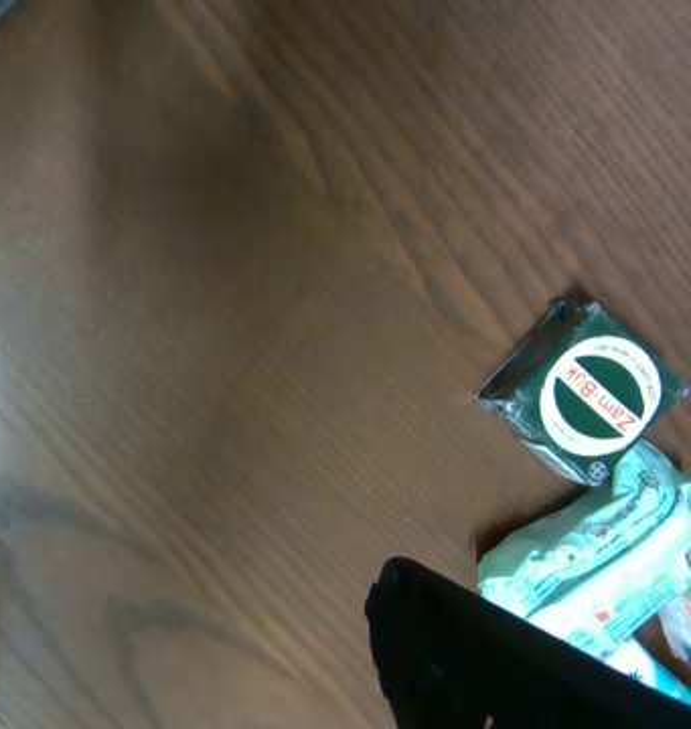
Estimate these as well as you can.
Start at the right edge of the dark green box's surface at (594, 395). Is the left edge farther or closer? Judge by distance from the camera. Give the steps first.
Normal (right, down, forward): x=0.42, y=0.15, z=-0.89
Result: closer
